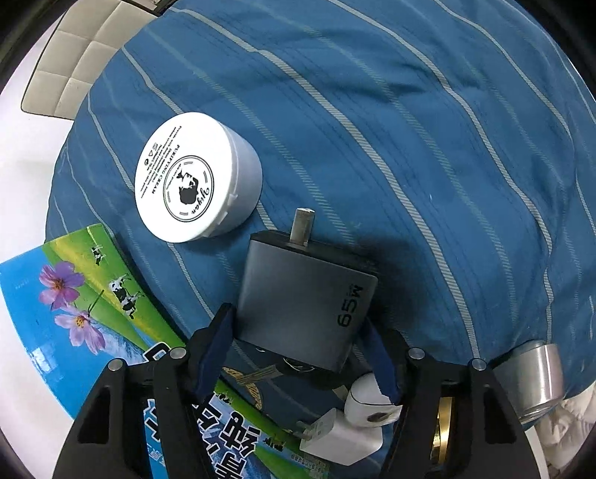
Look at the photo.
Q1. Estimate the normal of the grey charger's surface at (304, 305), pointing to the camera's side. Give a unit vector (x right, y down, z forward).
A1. x=-0.17, y=0.02, z=-0.99

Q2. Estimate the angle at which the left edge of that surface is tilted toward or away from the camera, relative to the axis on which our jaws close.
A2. away from the camera by 10°

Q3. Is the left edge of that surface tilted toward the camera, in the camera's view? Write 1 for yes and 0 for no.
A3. 0

